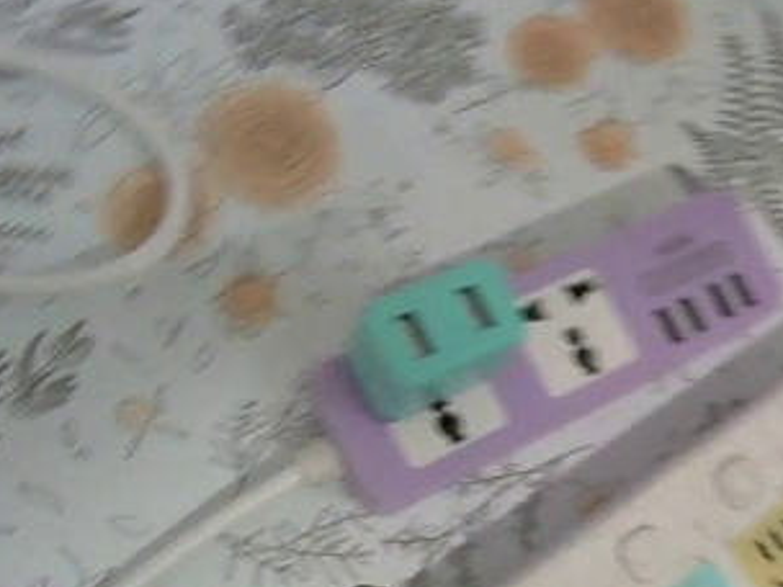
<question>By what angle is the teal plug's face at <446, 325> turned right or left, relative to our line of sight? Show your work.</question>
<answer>Normal (right, down, forward): [0.14, -0.32, -0.94]
Result: 11° right</answer>
